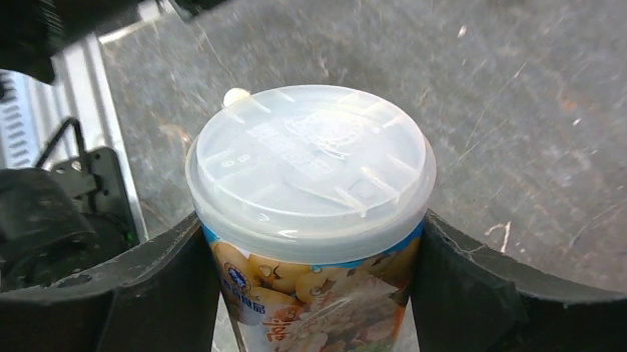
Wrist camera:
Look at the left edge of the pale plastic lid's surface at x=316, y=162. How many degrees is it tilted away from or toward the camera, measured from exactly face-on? toward by 1°
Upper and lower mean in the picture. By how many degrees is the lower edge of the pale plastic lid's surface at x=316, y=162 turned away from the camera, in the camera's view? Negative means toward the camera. -47
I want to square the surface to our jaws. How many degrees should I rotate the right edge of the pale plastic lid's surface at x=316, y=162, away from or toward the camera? turn it toward the camera by 1°
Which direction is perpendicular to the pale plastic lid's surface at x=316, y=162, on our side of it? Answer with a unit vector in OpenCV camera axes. [0.01, -0.70, -0.71]
